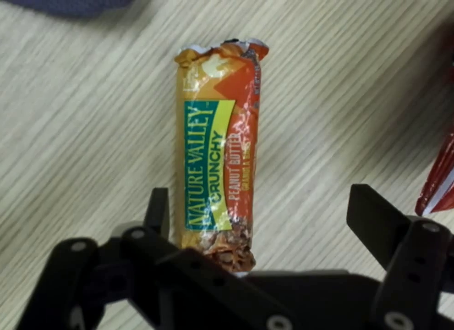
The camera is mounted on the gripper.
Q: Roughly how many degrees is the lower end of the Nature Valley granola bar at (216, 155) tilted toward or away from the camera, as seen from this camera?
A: away by 11°
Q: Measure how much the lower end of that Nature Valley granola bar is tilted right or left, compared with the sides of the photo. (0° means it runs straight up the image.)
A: 0°
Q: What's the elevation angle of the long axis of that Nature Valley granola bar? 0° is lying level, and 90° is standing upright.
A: 0°
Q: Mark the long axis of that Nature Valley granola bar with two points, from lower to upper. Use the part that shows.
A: (215, 271) and (217, 38)
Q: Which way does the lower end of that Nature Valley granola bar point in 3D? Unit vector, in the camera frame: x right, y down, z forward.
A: x=-0.01, y=0.98, z=0.19
